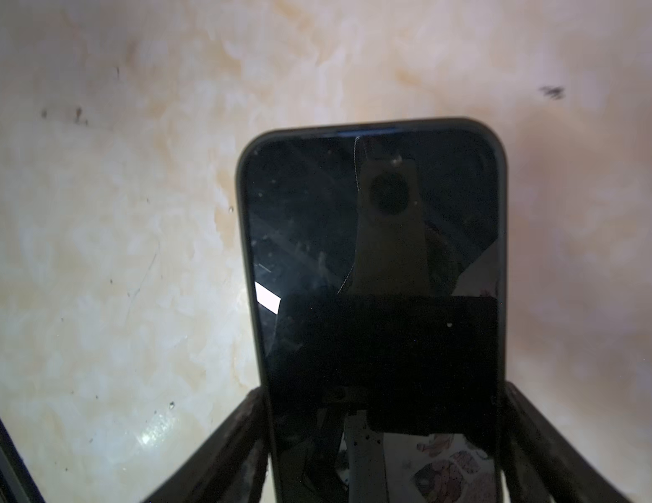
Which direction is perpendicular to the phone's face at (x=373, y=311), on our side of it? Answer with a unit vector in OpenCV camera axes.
x=-0.25, y=0.10, z=-0.96
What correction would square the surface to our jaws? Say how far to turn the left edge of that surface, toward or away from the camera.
Turn it 4° toward the camera
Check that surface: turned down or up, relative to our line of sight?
Down
